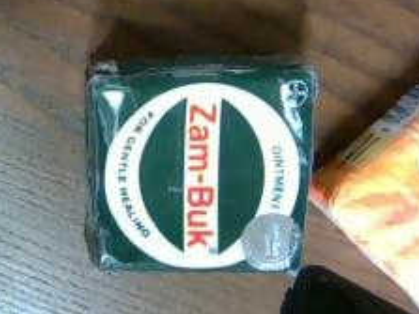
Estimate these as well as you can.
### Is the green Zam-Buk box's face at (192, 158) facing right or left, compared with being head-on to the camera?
right

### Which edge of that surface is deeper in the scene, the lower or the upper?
lower

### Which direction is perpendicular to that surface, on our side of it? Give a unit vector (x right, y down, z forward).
(0.23, 0.28, -0.93)

